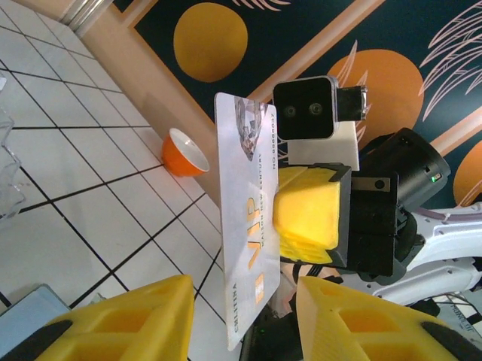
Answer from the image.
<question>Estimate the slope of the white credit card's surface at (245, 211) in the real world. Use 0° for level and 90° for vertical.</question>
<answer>40°</answer>
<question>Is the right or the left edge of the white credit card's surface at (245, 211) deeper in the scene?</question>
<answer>The right edge</answer>
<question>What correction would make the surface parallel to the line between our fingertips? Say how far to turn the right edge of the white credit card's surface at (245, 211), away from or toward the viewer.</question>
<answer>Turn it toward the viewer by 65°</answer>
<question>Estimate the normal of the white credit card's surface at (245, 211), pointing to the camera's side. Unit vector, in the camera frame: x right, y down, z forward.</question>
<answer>(0.90, 0.03, -0.43)</answer>
